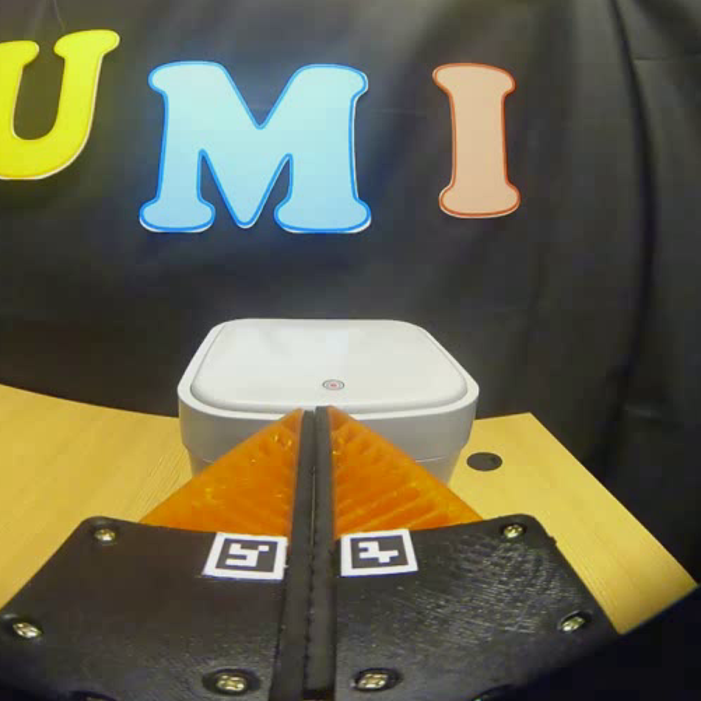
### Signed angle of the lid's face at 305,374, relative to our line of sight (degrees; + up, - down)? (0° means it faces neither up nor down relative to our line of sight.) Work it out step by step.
Normal (right, down, forward): [0.02, -0.91, -0.41]
Result: 62

